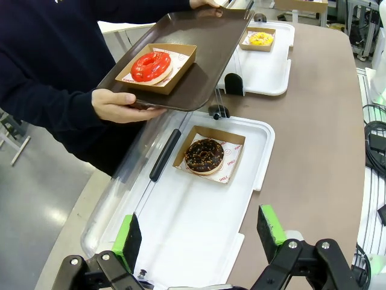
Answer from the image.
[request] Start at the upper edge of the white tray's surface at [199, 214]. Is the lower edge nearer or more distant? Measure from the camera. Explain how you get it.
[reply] Normal (right, down, forward): [-0.25, -0.54, -0.81]
Result: Nearer.
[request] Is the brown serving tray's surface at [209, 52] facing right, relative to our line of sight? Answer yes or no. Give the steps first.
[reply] Normal (right, down, forward): [-0.25, -0.49, -0.84]
Result: No.
